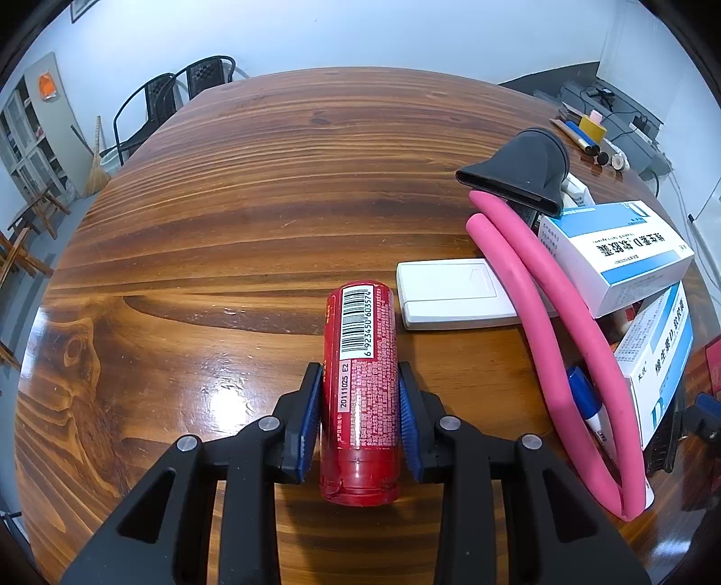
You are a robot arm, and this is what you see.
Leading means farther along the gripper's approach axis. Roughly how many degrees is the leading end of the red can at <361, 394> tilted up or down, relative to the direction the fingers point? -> up by 46 degrees
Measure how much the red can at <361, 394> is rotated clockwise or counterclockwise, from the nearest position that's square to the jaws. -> 0 degrees
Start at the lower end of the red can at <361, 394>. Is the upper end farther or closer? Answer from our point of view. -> farther
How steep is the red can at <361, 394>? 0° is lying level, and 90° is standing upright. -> 1 degree
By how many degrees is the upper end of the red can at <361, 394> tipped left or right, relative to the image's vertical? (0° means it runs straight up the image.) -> 0 degrees
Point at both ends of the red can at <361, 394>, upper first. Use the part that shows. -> <360, 280> and <360, 506>
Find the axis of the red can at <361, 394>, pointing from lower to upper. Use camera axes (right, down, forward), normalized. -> x=0.00, y=-0.86, z=0.50
